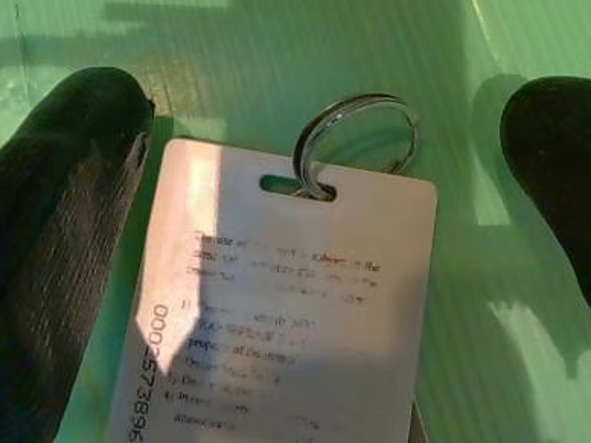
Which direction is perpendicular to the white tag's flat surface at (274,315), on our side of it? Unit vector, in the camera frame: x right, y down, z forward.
x=0.03, y=-0.06, z=-1.00

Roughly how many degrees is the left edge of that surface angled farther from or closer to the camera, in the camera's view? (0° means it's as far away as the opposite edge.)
0°.

